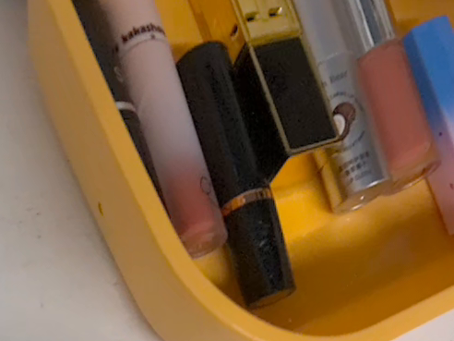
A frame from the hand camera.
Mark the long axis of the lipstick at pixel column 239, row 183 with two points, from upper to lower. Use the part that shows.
column 198, row 46 and column 274, row 301
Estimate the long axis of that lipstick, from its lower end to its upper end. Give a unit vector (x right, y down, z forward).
[-0.33, -0.87, 0.36]
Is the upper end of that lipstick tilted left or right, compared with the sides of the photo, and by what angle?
Left by 17 deg.
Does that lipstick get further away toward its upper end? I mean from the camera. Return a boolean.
True
